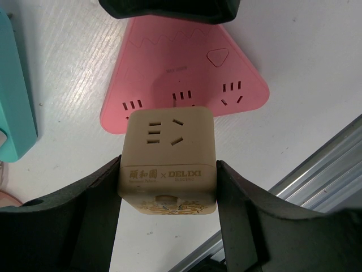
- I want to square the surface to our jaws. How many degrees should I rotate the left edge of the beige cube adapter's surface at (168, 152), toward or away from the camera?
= turn it toward the camera by 6°
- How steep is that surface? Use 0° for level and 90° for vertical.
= 64°
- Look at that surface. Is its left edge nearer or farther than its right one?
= farther
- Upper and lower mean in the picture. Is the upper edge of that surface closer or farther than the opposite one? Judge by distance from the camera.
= farther
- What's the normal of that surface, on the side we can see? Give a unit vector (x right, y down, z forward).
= [-0.11, -0.54, -0.84]
